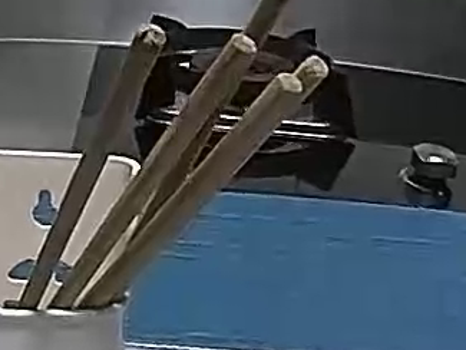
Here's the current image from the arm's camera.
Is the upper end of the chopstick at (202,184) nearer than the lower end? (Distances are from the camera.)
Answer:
Yes.
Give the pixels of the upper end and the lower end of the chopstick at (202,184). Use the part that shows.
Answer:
(320,57) and (84,313)
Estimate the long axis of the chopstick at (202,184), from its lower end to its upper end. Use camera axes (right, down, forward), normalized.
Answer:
(0.54, -0.57, -0.62)
